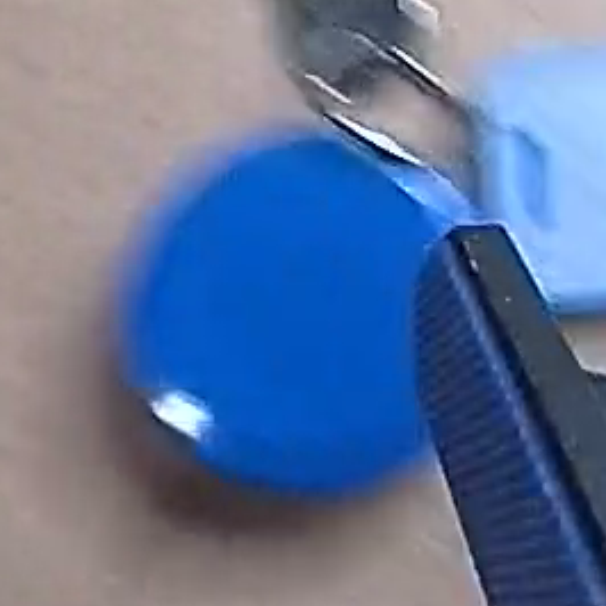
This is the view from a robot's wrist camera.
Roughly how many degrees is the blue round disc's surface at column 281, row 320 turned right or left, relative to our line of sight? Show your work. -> Normal (right, down, forward): (-0.08, -0.14, -0.99)
Result: Left by 5 degrees
